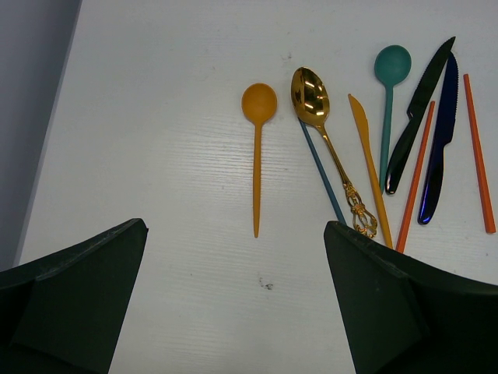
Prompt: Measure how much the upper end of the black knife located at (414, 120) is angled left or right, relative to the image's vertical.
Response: Right by 21 degrees

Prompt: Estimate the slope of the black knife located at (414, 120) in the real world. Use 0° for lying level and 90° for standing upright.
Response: 0 degrees

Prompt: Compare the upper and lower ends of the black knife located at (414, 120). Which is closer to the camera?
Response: The lower end

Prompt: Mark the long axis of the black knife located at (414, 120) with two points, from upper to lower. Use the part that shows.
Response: (446, 36) and (386, 192)

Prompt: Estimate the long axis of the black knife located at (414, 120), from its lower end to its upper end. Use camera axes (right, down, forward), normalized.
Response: (0.42, -0.89, 0.17)

